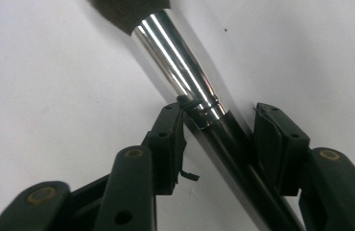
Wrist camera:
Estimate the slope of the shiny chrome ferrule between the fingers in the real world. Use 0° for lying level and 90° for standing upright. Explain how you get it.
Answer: Ends: upper <147, 17>; lower <213, 122>
Axis, lower to upper (right, down, forward): (-0.54, -0.84, -0.02)
Up: (-0.10, 0.14, -0.99)
Result: 2 deg.
